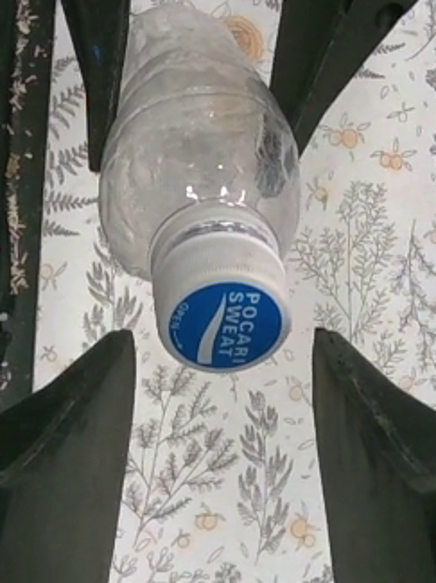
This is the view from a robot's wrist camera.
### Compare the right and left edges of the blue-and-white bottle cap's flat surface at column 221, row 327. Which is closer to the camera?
Left

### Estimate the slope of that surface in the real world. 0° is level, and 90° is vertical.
33 deg

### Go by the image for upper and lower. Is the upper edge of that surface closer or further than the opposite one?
Closer

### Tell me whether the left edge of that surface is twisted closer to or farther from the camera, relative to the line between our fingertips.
Closer

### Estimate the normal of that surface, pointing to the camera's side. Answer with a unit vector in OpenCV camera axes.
x=0.12, y=0.58, z=-0.81

